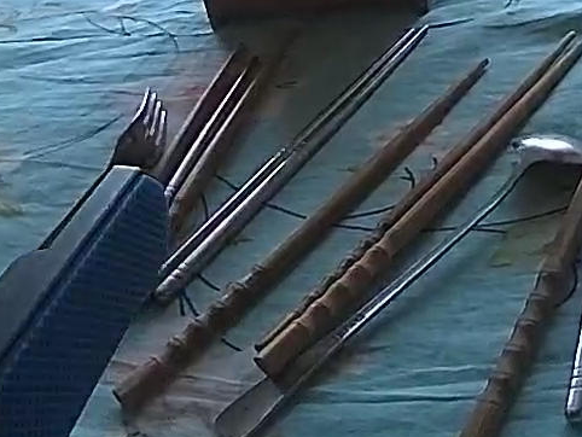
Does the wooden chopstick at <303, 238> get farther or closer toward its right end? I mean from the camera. Farther.
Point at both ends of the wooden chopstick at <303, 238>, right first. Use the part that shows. <487, 61> and <118, 407>
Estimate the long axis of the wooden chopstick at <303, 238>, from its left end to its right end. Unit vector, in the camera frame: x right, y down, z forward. (0.64, -0.58, 0.50)
